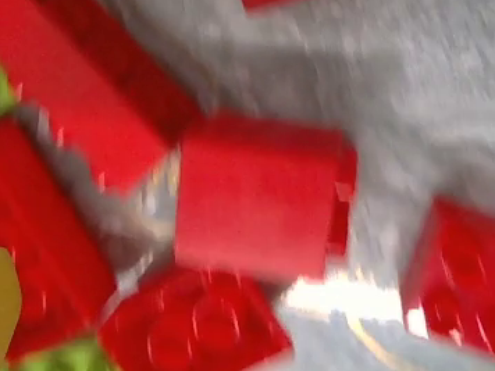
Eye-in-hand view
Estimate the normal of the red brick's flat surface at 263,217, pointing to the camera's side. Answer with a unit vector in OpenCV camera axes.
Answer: x=-0.18, y=0.34, z=-0.92
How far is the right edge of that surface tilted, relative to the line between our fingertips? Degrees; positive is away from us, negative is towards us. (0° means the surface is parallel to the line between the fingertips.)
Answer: -7
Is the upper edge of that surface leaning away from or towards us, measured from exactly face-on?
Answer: towards us
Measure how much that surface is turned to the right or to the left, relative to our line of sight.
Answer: to the left by 9 degrees
